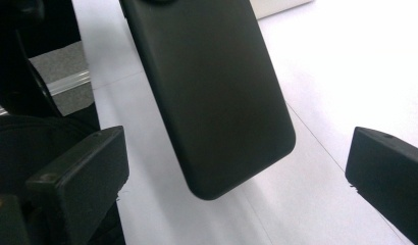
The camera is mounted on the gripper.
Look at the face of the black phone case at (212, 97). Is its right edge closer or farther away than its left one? Farther away.
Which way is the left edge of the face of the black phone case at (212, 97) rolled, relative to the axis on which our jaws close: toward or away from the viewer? Toward.
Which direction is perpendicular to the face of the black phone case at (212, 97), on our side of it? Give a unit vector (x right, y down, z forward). x=0.39, y=-0.07, z=-0.92
